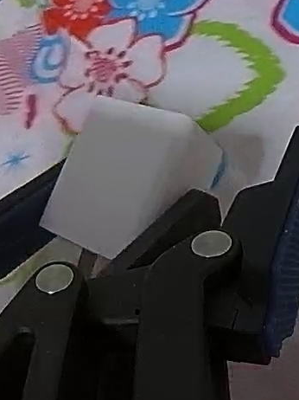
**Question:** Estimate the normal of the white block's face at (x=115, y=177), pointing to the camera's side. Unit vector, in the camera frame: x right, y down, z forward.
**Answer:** (-0.48, -0.34, -0.81)

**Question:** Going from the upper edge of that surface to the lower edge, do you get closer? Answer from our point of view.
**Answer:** Yep.

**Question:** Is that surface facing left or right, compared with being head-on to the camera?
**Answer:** Left.

